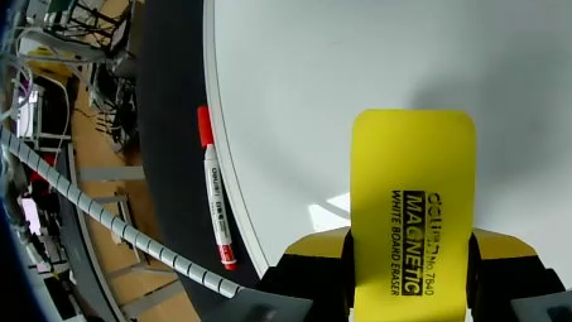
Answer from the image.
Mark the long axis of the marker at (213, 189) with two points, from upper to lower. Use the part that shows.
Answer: (207, 106) and (232, 269)
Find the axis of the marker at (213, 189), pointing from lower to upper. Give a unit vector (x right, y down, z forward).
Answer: [-0.11, -0.99, 0.00]
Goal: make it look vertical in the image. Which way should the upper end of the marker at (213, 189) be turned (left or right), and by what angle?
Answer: turn it right by 9 degrees
